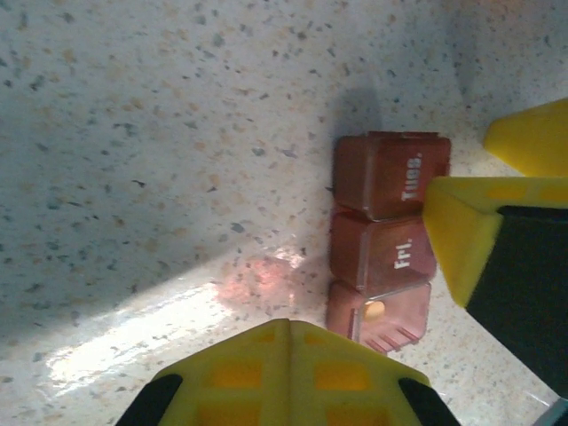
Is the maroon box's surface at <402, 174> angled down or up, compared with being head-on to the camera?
Down.
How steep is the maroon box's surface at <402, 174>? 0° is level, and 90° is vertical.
4 deg.
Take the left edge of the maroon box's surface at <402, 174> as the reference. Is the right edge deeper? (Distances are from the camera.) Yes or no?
Yes.
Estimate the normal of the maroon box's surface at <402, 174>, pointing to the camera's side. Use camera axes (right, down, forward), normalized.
x=0.41, y=0.21, z=-0.89
